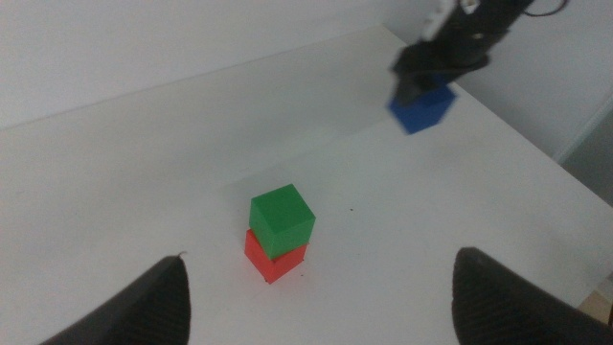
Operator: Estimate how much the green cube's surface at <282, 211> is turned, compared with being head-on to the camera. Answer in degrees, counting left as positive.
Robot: -9
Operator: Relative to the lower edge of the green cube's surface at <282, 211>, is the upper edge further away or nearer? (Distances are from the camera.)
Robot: Further away.
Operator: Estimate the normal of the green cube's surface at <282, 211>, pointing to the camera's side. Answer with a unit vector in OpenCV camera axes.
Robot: (0.18, -0.62, -0.76)
